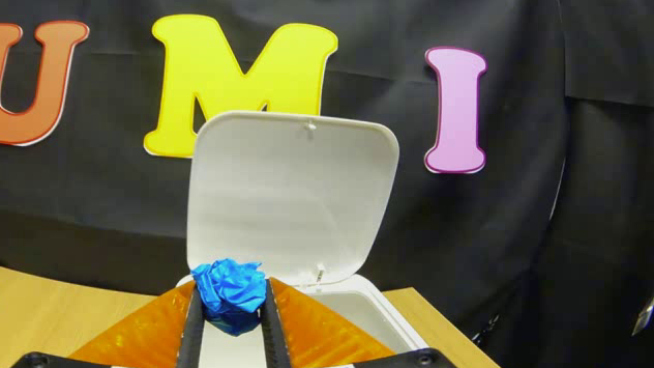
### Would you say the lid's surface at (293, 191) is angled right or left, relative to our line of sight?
right

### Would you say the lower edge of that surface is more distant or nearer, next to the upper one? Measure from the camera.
more distant

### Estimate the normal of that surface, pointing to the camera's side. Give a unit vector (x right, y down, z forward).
[0.26, 0.37, -0.89]

